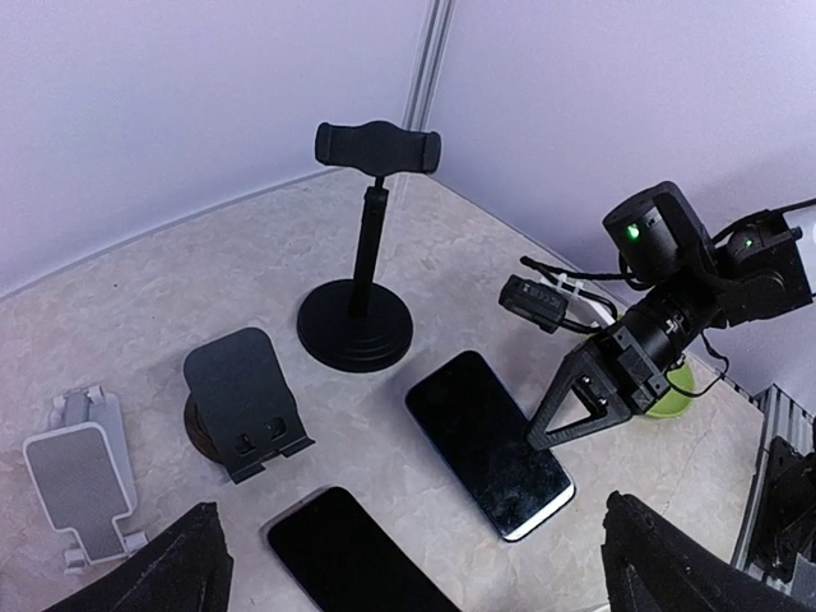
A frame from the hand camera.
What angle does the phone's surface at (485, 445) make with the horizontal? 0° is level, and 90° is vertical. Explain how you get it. Normal (right, down, forward): x=0.01, y=-0.33, z=-0.94
Up: x=0.20, y=-0.72, z=-0.67
Result: 30°.
